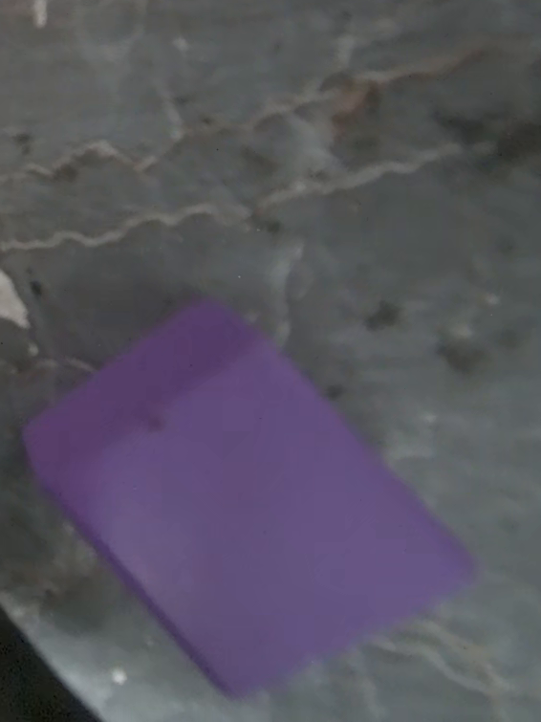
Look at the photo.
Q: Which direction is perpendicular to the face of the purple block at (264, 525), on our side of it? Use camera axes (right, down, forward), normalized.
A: (0.39, 0.34, -0.85)
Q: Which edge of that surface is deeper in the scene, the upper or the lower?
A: The lower edge
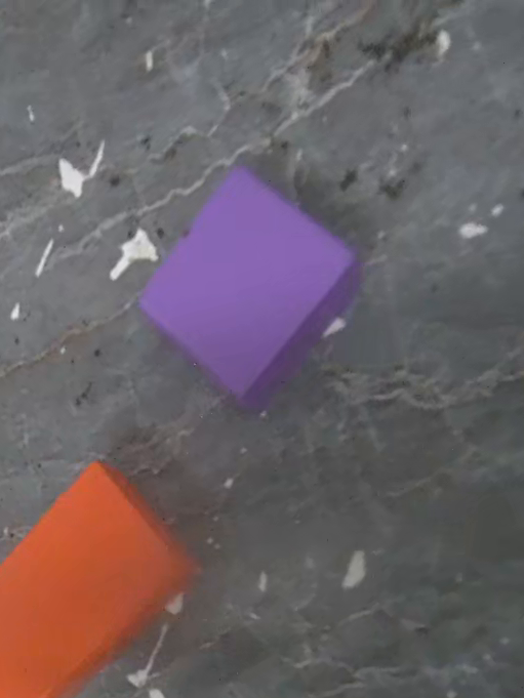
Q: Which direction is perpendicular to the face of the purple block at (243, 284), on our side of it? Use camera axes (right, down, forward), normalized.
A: (-0.19, -0.30, -0.94)
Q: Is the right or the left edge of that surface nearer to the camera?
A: The right edge
